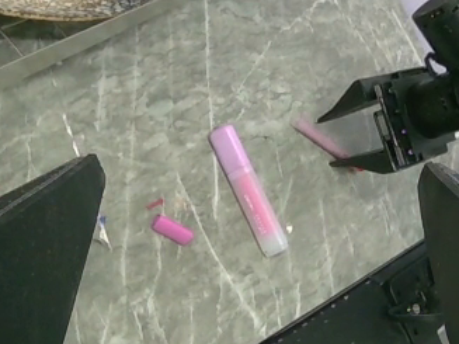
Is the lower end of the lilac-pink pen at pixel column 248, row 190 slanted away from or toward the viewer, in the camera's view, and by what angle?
2° toward.
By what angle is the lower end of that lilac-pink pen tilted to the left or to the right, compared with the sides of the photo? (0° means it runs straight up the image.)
26° right.
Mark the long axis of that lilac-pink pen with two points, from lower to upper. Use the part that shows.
column 278, row 254 and column 218, row 127
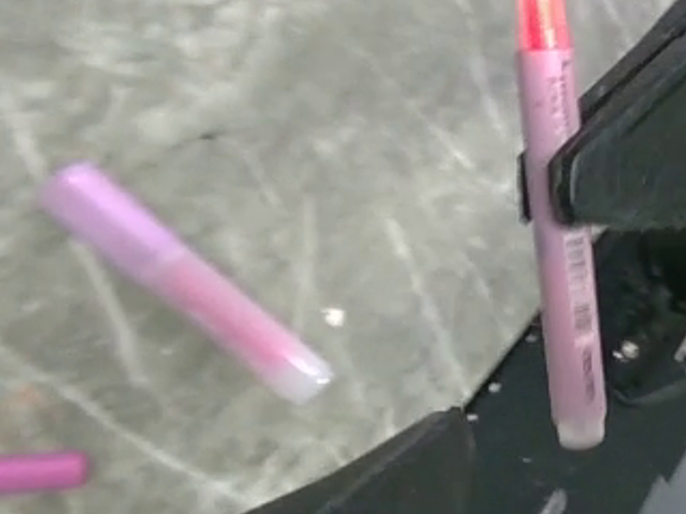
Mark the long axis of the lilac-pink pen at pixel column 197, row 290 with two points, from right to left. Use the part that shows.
column 320, row 391 and column 55, row 175
